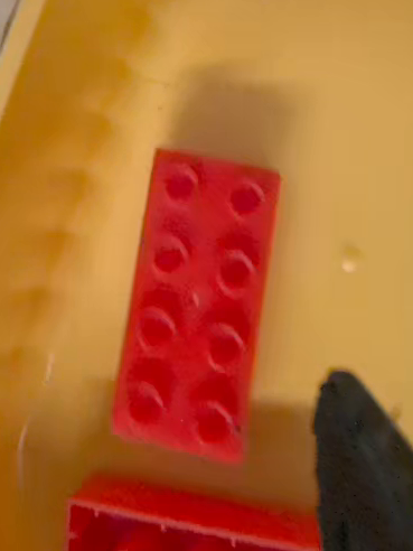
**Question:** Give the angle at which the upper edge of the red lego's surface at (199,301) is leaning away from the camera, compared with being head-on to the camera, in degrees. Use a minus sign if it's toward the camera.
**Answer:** -7

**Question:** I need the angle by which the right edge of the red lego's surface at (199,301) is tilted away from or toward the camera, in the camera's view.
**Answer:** 3 degrees toward the camera.

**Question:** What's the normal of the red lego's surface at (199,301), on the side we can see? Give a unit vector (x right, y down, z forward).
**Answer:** (-0.05, 0.10, -0.99)

